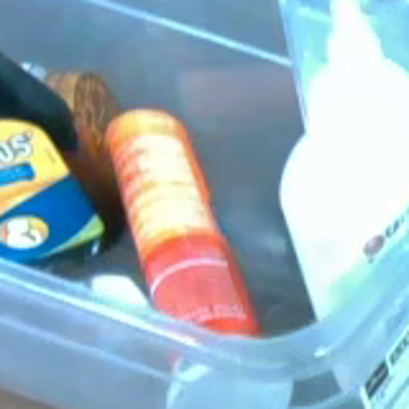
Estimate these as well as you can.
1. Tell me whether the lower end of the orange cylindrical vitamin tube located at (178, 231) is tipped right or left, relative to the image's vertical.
Right
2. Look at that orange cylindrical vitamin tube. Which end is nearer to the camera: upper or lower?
Lower
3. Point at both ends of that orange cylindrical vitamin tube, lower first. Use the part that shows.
(220, 344) and (134, 110)
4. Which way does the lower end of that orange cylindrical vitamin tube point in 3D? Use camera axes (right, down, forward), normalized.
(0.20, 0.62, -0.76)
